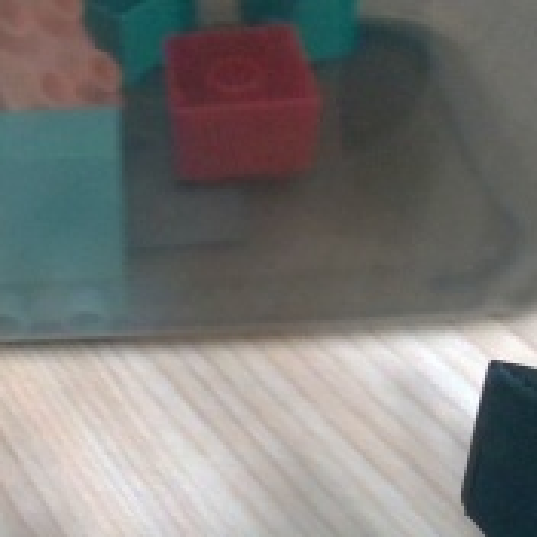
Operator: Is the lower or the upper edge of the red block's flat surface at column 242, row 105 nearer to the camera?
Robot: The upper edge
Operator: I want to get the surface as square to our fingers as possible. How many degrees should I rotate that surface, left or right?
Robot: Turn it 1 deg left
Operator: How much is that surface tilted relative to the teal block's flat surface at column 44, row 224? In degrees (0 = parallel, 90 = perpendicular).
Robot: 2 deg
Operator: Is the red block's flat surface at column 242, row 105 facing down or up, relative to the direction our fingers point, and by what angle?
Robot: 42 deg down
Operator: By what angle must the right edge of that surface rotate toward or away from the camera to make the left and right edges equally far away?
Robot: Turn it 8 deg toward the camera
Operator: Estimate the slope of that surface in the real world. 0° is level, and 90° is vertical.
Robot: 84 deg
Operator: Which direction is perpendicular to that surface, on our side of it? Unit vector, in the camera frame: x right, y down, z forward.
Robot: x=0.12, y=0.79, z=-0.60
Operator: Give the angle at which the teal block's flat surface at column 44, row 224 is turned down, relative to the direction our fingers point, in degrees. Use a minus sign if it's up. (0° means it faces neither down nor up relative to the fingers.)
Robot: 41
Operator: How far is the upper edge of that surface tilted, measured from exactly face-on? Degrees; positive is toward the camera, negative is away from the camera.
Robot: 47
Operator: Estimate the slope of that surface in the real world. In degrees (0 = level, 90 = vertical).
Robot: 85 deg
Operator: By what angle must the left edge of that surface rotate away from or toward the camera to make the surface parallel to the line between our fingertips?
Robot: 0 deg
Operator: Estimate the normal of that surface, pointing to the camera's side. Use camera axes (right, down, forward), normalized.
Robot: x=0.12, y=0.77, z=-0.63
